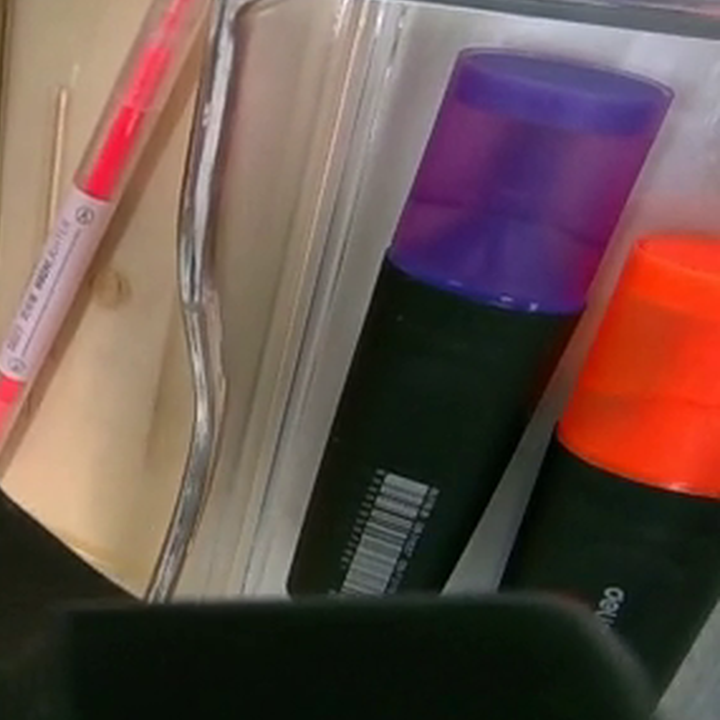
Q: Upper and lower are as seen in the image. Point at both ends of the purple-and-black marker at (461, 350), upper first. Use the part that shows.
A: (574, 61) and (353, 620)
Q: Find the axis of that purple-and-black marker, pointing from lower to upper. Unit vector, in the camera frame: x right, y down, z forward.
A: [0.26, -0.82, -0.51]
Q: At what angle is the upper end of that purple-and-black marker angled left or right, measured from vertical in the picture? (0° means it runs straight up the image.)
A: right by 22 deg
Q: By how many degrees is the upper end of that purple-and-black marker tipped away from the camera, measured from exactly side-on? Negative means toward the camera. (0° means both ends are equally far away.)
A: -31
